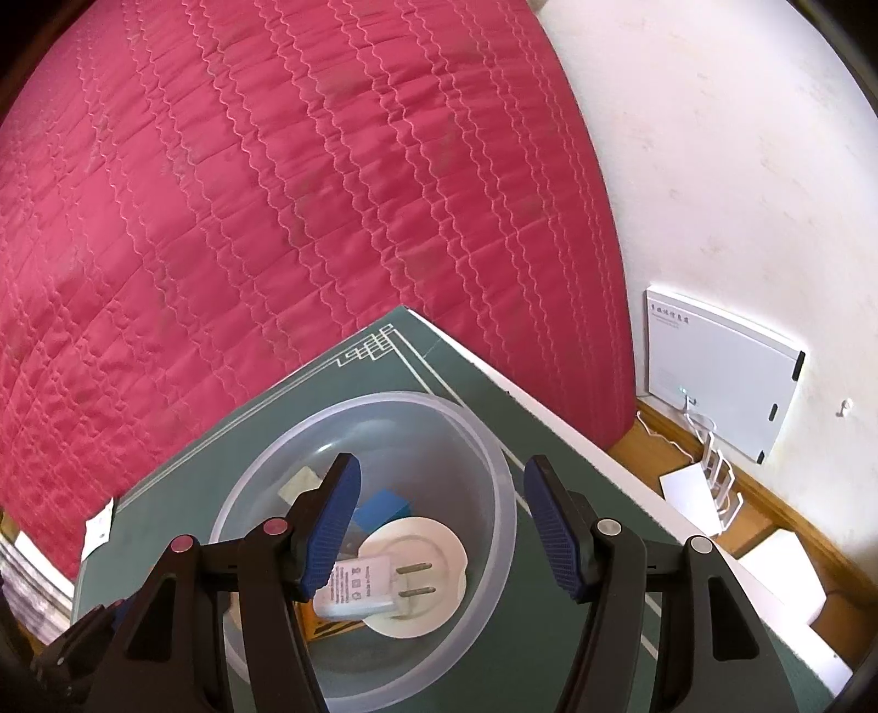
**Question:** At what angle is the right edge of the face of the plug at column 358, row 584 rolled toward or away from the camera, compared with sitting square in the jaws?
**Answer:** 19 degrees toward

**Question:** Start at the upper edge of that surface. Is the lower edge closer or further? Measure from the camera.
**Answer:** Closer

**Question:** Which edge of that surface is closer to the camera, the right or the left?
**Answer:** Right

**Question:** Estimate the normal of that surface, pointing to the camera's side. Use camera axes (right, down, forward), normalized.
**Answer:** [-0.32, -0.76, -0.56]

